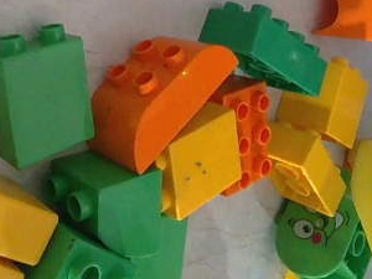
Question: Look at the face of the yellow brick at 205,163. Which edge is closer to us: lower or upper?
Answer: the upper edge

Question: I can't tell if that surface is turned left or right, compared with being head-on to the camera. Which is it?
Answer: right

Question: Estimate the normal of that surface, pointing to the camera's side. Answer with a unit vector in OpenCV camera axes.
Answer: [0.70, 0.25, -0.67]

